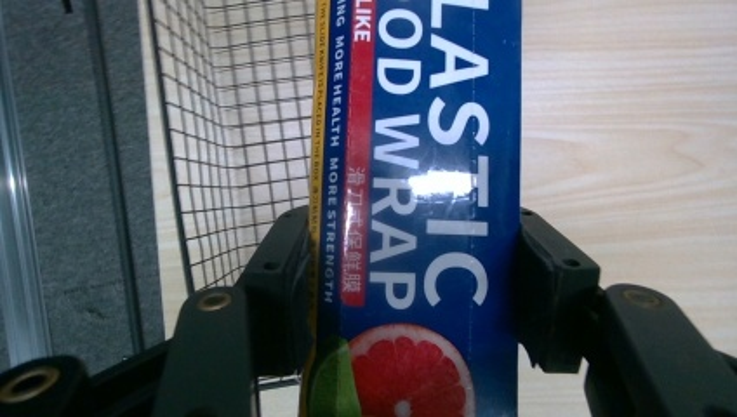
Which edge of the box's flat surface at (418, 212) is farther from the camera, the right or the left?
right
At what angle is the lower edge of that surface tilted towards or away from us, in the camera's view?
towards by 4 degrees
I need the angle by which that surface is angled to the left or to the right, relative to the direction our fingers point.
right by 6 degrees
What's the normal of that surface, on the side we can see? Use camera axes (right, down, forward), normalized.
(0.10, -0.07, -0.99)
